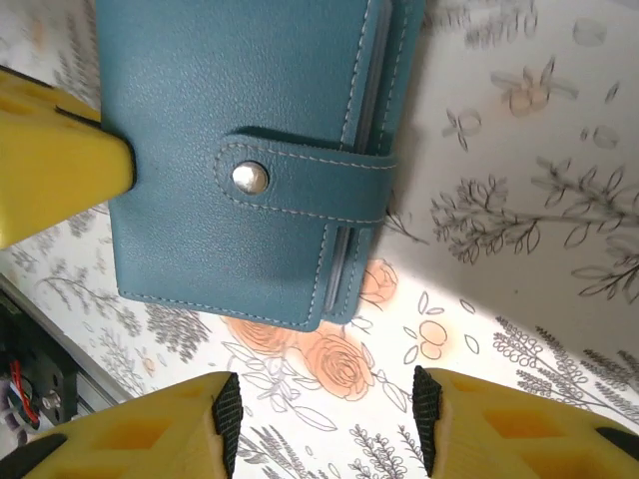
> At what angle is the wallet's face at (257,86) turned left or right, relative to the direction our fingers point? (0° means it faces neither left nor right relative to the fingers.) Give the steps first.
Normal (right, down, forward): x=-0.17, y=0.38, z=-0.91
Fingers: x=0.00, y=-0.42, z=0.91
Result: 10° left
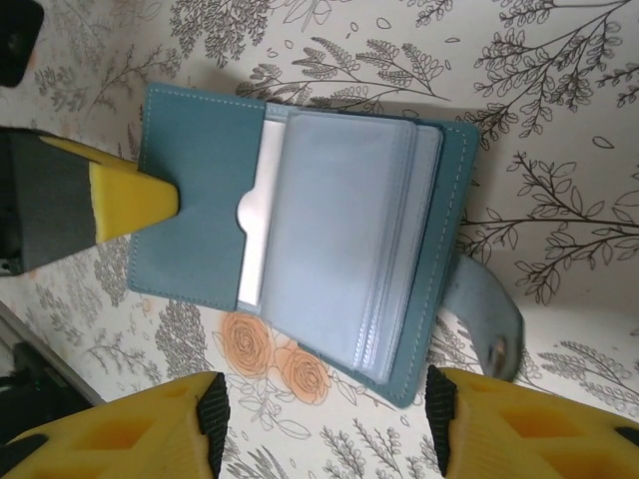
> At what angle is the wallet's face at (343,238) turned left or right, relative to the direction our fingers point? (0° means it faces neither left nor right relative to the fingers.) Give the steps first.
Normal (right, down, forward): x=-0.64, y=0.06, z=-0.77
Fingers: x=0.00, y=-0.42, z=0.91
Result: 41° left
